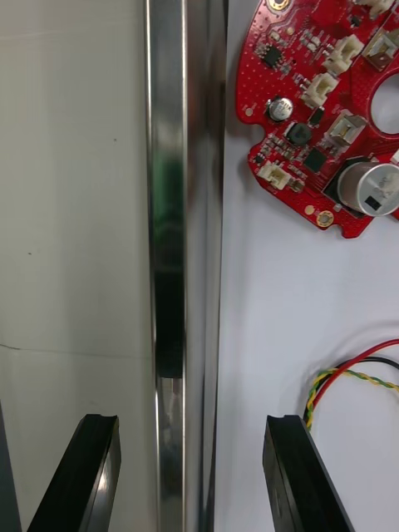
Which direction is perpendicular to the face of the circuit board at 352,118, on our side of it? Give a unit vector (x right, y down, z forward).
x=0.05, y=0.37, z=-0.93
